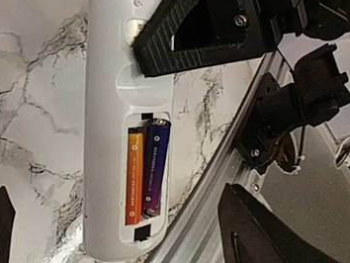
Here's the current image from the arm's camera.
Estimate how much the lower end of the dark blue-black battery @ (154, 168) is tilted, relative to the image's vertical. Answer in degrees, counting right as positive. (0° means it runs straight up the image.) -5
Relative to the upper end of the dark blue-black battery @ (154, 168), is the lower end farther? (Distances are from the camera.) yes
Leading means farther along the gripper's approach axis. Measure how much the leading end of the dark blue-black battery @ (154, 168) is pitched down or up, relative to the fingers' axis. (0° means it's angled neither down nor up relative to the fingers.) up by 60 degrees
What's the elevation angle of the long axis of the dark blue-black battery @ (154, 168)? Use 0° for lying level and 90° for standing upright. 28 degrees
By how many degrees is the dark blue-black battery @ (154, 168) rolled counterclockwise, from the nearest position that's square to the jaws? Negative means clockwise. -6
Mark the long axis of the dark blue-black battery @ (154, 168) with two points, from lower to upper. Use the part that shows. (149, 217) and (158, 118)
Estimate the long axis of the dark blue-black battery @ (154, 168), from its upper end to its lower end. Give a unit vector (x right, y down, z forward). (-0.08, 0.98, 0.18)
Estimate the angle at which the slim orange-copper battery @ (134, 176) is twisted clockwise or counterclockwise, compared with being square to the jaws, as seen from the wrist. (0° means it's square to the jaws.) clockwise by 3 degrees
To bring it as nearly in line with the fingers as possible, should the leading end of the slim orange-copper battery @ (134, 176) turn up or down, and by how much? turn it down by 60 degrees
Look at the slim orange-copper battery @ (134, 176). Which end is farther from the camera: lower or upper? the lower end
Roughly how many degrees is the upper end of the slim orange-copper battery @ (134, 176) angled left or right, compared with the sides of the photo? right by 2 degrees
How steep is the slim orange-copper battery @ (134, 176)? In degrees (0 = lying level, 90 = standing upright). 27 degrees
